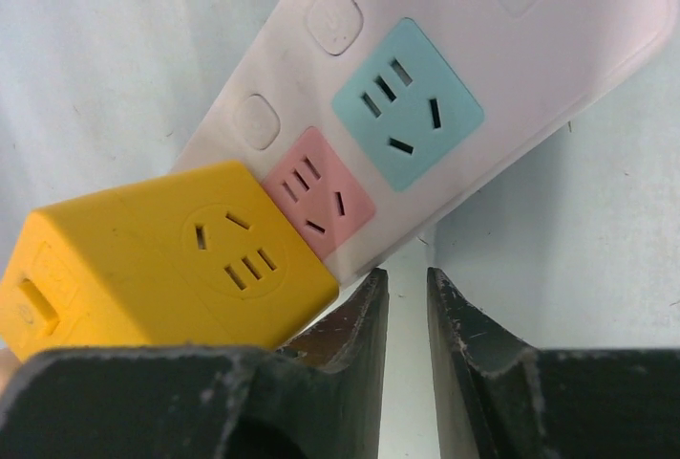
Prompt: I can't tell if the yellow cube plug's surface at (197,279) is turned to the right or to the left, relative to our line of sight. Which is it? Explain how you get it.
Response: Normal (right, down, forward): [0.59, -0.49, -0.64]
Result: Right

